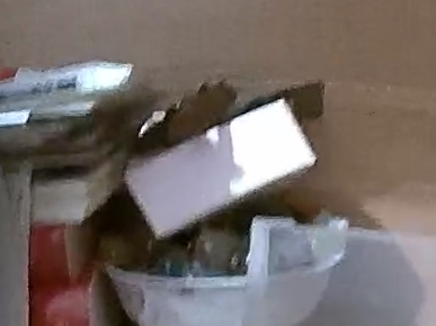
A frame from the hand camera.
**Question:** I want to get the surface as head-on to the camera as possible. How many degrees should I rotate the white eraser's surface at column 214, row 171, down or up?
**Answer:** Turn it down by 8°.

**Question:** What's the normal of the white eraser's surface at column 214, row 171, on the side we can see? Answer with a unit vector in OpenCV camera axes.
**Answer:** (0.02, -0.15, -0.99)

